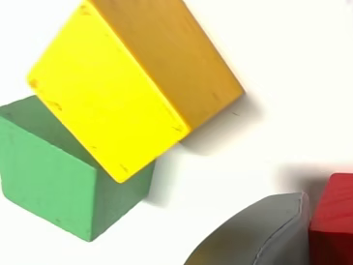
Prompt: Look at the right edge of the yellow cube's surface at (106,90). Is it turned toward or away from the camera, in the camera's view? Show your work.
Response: Normal (right, down, forward): (-0.52, 0.34, -0.78)
Result: Toward.

